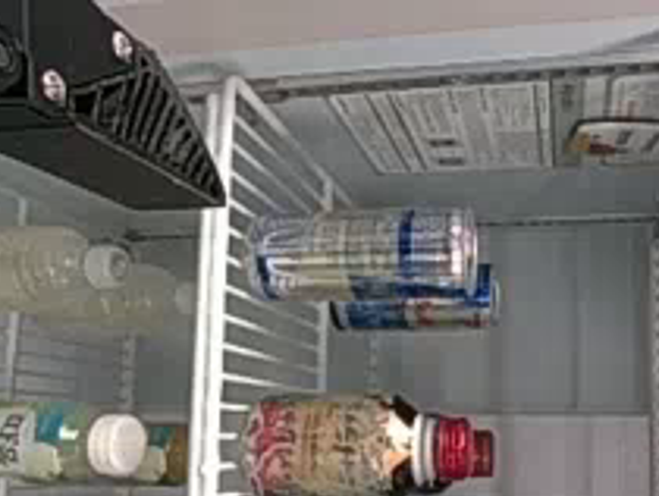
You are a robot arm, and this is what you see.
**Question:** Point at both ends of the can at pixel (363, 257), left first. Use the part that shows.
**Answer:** (245, 260) and (476, 254)

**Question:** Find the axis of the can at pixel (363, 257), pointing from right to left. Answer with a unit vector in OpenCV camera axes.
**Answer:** [-0.95, 0.04, 0.32]

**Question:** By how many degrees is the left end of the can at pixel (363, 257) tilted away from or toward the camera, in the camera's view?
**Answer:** 16 deg away from the camera

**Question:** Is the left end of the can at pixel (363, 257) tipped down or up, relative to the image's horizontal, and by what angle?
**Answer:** 2 deg down

